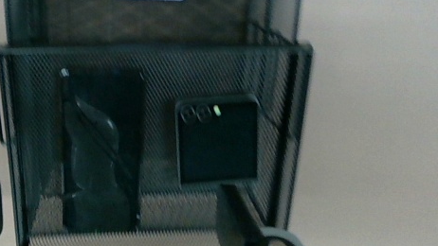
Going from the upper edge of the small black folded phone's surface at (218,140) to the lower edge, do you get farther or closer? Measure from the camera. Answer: farther
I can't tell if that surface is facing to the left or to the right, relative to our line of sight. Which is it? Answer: right
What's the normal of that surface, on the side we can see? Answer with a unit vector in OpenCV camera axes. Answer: (0.22, 0.39, -0.90)
